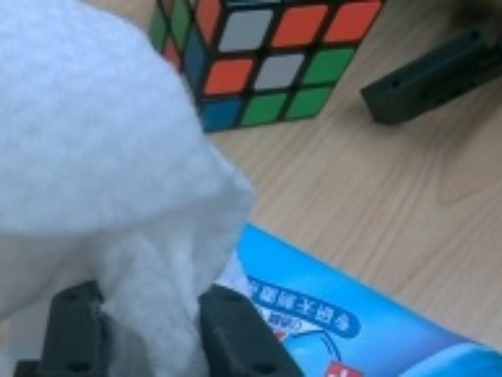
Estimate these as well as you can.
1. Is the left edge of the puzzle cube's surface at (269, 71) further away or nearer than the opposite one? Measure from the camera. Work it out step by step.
Normal (right, down, forward): [0.32, 0.80, -0.51]
Result: Nearer.
